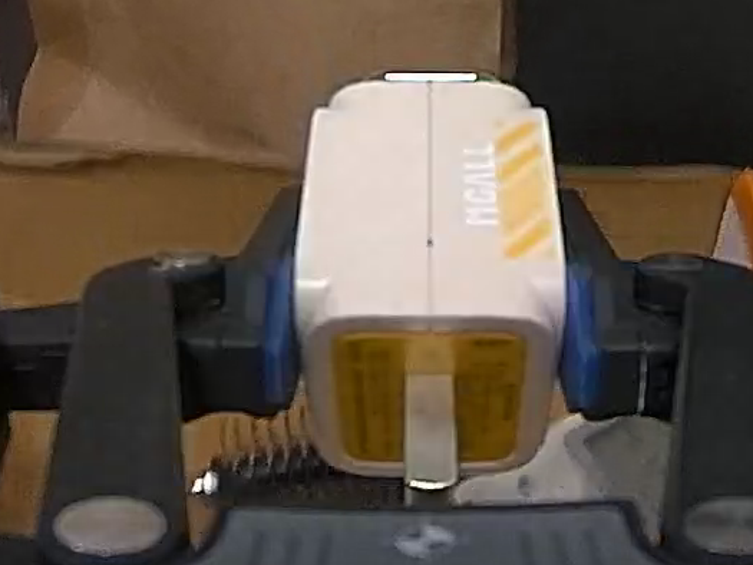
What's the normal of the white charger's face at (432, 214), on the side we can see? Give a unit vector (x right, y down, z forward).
x=-0.04, y=-0.65, z=-0.75
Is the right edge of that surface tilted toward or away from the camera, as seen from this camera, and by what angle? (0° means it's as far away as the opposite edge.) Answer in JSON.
{"direction": "toward", "degrees": 1}
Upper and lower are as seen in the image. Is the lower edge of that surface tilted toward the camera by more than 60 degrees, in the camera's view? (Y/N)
N
